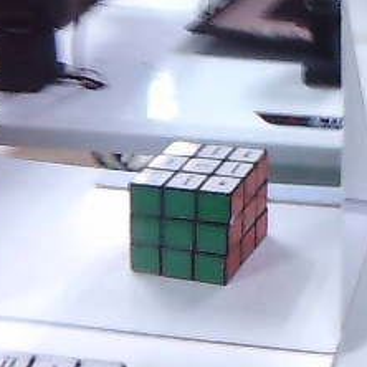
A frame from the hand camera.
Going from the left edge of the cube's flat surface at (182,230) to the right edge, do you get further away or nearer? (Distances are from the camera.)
Nearer
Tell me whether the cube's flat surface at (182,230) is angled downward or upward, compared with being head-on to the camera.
Down
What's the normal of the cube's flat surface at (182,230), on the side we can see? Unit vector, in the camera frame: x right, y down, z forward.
[-0.45, 0.44, -0.78]
